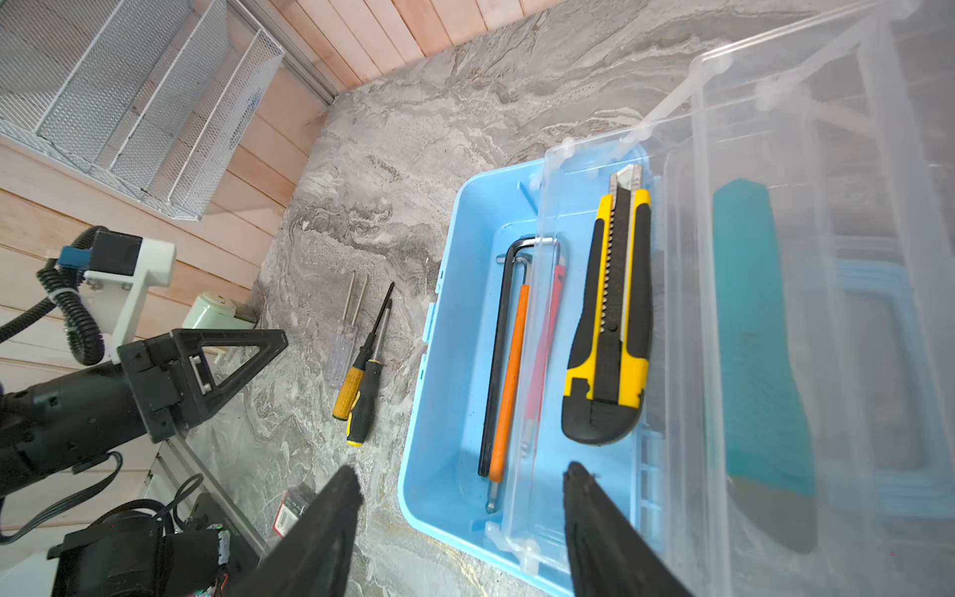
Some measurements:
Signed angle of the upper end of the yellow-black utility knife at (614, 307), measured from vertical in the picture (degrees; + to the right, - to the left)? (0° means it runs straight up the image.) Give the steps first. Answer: Ends: upper (628, 165); lower (600, 448)
Result: 6
